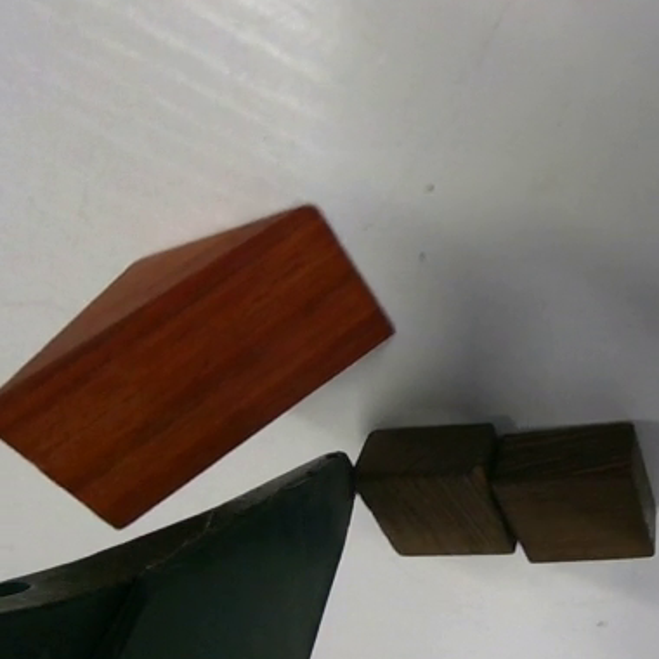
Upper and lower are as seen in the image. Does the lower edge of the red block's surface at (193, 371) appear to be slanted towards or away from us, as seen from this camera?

away from us

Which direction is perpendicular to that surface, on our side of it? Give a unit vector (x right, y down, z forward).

[0.26, 0.21, -0.94]

